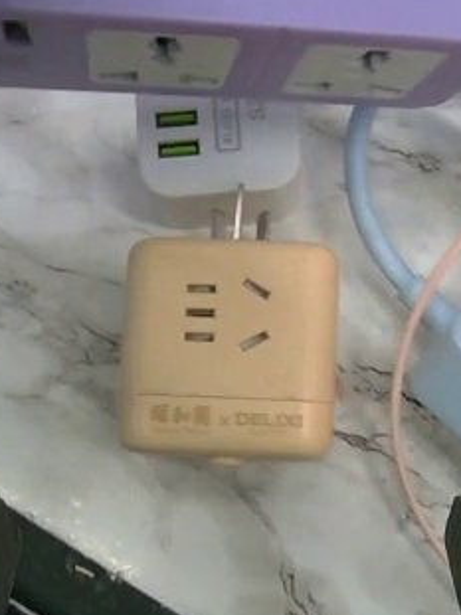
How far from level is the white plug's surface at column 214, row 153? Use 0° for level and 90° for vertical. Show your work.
Normal (right, down, forward): x=-0.08, y=-0.18, z=-0.98
Up: x=-0.07, y=-0.20, z=-0.98
Result: 1 degree

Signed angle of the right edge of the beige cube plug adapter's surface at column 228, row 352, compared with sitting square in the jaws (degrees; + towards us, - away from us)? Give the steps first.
Normal (right, down, forward): x=-0.05, y=-0.21, z=-0.98
Line between the fingertips: x=1.00, y=-0.01, z=-0.04
Result: 1

